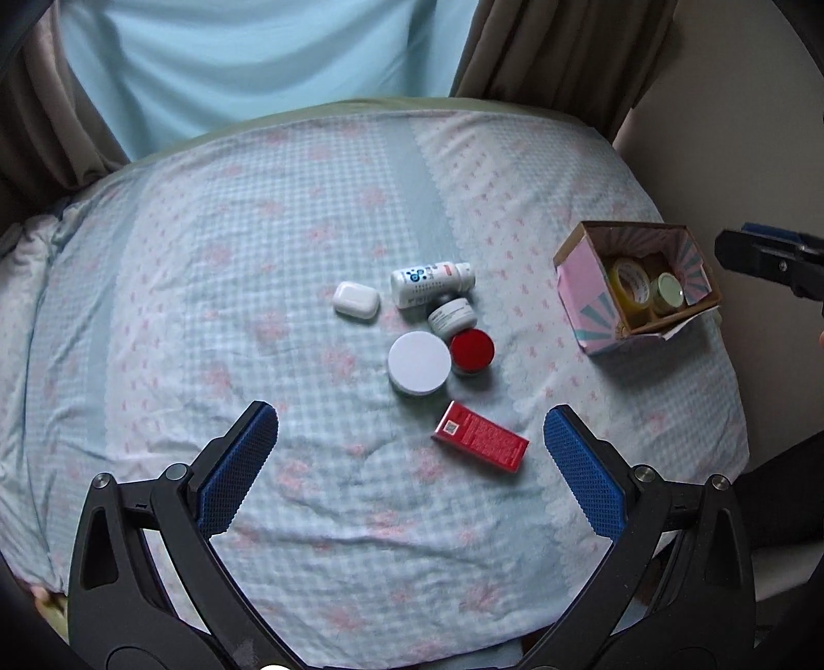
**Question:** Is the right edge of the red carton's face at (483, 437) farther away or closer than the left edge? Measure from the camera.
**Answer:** farther away

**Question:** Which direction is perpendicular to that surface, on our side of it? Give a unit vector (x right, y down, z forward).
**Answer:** [0.10, -0.40, -0.91]

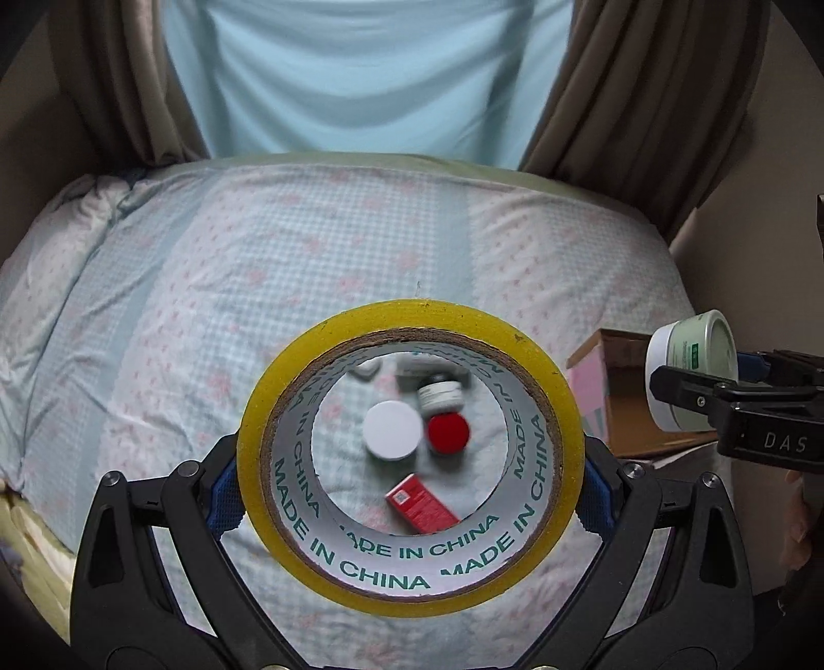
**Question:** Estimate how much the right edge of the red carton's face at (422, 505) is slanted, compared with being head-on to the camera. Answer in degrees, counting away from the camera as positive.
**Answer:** 6

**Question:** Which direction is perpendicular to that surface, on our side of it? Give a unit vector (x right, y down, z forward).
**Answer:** [0.07, -0.50, -0.87]

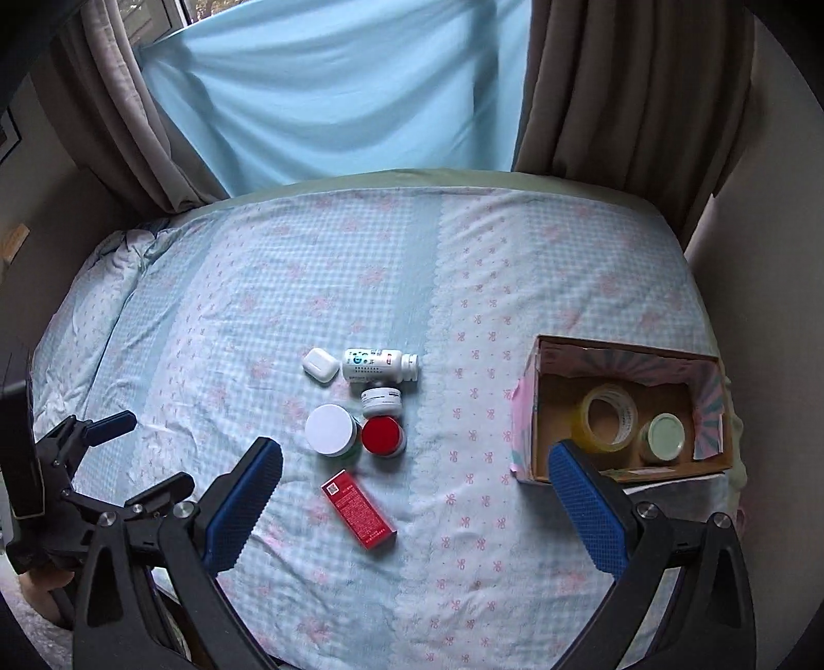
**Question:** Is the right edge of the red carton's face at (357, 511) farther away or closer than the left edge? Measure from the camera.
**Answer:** closer

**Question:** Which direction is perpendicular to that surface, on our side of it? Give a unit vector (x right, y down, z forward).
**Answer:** [-0.11, -0.52, -0.85]

